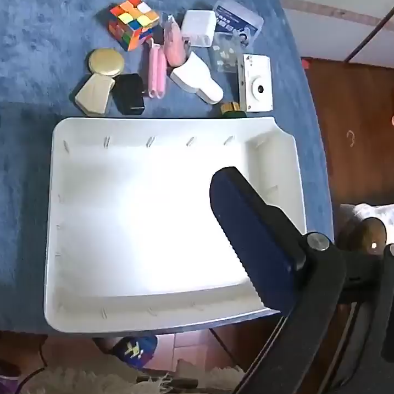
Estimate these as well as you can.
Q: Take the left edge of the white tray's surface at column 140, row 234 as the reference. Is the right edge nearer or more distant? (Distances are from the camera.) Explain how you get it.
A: Normal (right, down, forward): x=0.35, y=-0.15, z=-0.93
Result: more distant
